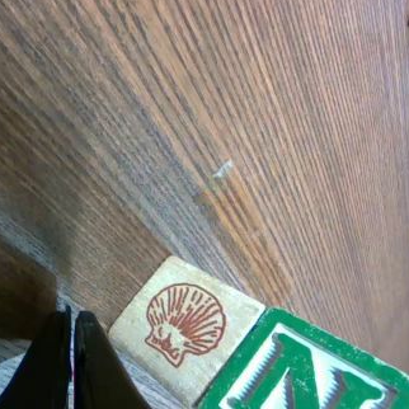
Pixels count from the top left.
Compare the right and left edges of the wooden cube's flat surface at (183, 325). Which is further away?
Left.
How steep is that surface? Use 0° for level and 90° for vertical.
86 degrees.
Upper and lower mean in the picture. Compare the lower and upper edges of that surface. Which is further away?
Upper.
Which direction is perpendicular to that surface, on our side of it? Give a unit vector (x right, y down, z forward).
(-0.34, -0.63, -0.70)
